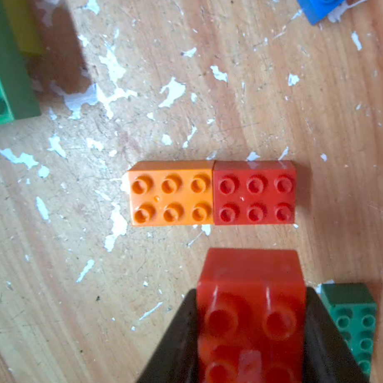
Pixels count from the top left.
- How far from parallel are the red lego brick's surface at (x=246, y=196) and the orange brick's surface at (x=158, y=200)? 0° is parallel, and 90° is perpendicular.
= 2 degrees
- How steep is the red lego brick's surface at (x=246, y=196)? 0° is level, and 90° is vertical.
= 0 degrees
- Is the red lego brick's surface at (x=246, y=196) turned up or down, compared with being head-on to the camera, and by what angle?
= down by 20 degrees
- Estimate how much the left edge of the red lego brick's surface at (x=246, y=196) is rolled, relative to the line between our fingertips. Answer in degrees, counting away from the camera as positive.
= -3
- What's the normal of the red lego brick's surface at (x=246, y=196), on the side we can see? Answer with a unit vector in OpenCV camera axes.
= (-0.16, 0.33, -0.93)
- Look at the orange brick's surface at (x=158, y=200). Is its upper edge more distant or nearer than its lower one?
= nearer
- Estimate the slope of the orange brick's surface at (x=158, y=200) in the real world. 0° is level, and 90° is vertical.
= 2 degrees
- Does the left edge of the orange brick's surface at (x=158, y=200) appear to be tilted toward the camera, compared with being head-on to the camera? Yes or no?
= no
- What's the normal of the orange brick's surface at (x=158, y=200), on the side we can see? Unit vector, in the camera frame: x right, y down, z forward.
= (-0.14, 0.30, -0.94)
